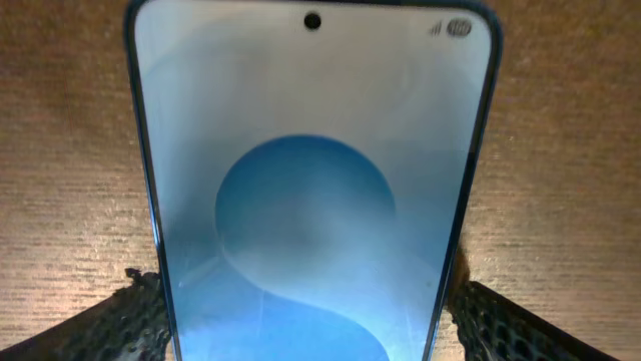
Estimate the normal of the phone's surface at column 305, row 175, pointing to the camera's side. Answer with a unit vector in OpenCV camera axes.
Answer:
(-0.01, 0.37, -0.93)
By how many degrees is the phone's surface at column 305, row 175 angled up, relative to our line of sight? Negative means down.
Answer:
-21
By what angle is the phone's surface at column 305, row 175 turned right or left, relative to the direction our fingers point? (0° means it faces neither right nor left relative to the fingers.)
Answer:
0°
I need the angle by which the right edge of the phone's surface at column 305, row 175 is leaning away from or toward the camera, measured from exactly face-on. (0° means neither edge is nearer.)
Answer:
3° toward
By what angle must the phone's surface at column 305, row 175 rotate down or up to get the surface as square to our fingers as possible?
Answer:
Turn it 4° down
